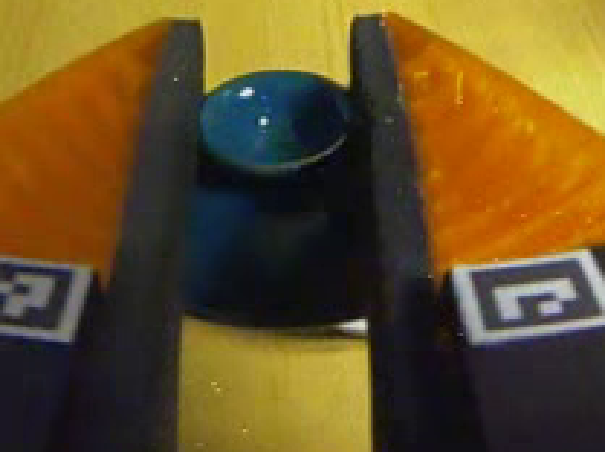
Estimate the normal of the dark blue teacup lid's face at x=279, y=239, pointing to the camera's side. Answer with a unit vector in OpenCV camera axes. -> (0.03, -0.40, -0.92)
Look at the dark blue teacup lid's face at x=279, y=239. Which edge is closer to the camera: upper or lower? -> lower
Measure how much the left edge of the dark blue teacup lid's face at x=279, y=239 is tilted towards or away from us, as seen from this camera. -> 1° towards
